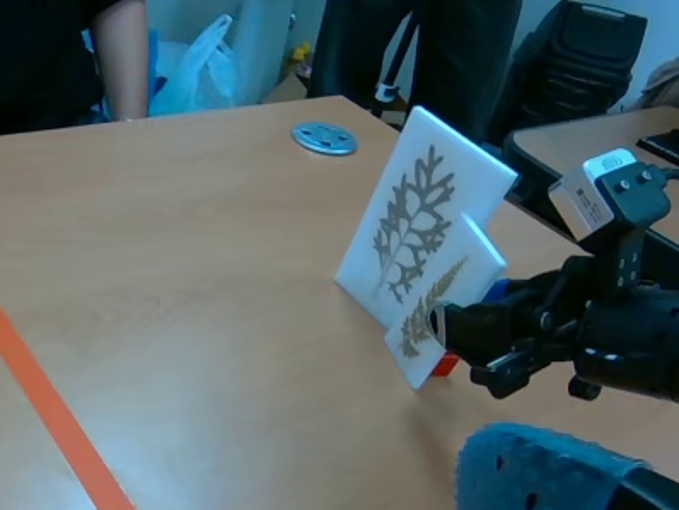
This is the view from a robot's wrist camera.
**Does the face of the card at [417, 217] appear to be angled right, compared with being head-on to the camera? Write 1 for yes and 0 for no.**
0

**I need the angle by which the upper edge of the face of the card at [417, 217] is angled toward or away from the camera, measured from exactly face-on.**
4 degrees toward the camera

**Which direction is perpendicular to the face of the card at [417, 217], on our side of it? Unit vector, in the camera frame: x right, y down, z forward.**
x=-0.72, y=0.09, z=-0.69

